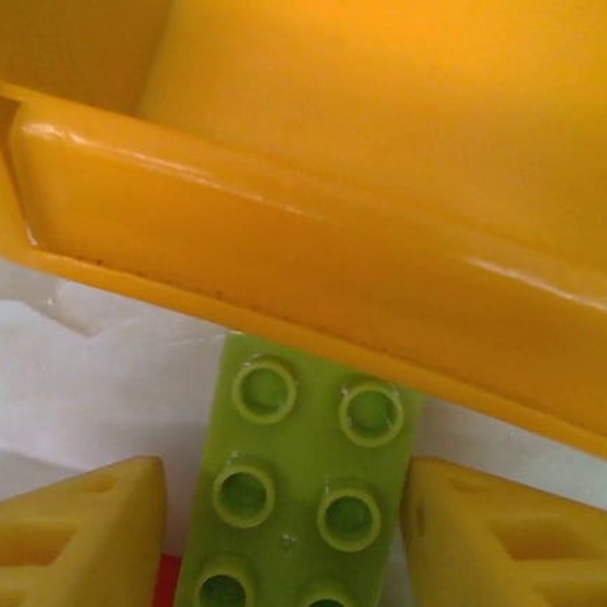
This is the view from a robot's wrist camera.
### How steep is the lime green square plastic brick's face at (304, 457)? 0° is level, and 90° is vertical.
6°

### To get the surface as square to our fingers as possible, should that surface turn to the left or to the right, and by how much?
turn it to the right by 4°

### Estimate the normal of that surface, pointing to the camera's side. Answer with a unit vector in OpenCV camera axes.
(-0.02, 0.02, -1.00)

